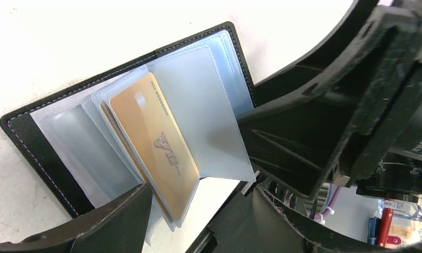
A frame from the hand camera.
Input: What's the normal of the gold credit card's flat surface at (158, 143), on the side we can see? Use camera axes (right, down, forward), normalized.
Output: x=0.86, y=-0.18, z=-0.48
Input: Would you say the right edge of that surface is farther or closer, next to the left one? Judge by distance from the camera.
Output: farther
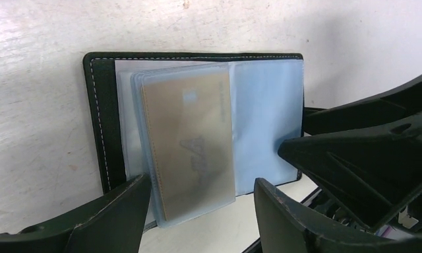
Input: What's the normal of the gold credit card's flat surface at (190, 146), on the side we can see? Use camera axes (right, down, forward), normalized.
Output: x=0.56, y=0.16, z=-0.82
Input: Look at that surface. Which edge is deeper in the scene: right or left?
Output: the right edge
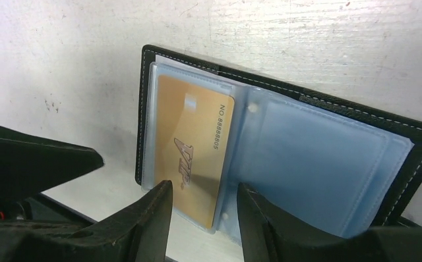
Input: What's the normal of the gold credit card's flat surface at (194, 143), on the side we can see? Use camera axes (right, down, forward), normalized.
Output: x=-0.56, y=0.25, z=-0.79
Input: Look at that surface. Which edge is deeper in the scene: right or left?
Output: the left edge
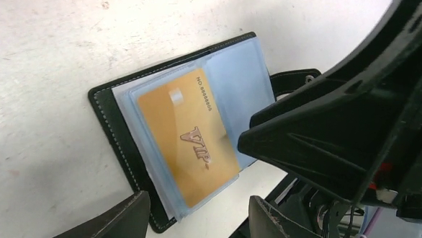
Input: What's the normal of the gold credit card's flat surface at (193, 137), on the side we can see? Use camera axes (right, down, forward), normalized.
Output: x=0.62, y=-0.04, z=-0.78
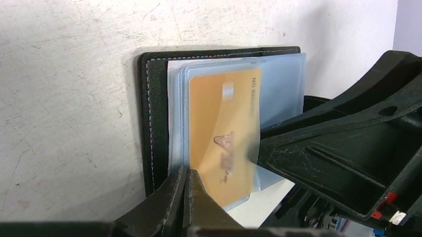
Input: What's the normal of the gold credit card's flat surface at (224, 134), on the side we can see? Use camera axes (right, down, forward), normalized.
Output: x=0.69, y=0.18, z=-0.71
